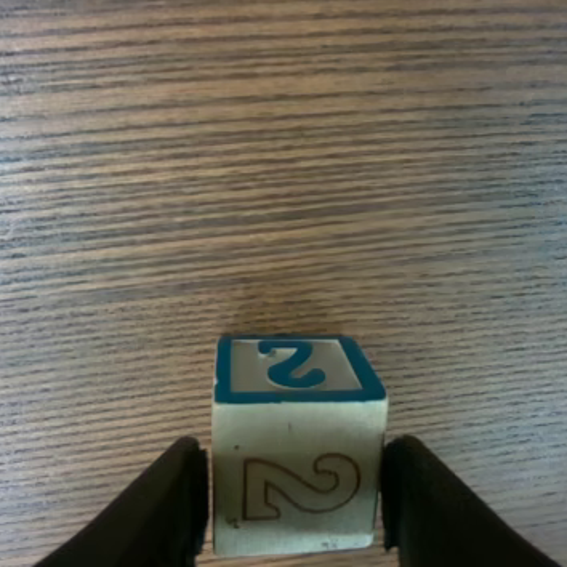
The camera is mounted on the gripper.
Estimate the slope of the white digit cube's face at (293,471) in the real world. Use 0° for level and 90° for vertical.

3 degrees

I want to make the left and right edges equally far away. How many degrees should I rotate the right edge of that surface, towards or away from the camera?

Turn it 6 degrees towards the camera

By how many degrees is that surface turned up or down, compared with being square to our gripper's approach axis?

14 degrees up

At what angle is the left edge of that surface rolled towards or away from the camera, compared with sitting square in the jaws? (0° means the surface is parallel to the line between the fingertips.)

6 degrees towards

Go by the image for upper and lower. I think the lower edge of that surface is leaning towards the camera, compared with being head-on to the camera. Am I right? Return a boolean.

False

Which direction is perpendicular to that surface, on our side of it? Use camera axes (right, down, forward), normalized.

x=0.07, y=0.22, z=-0.97

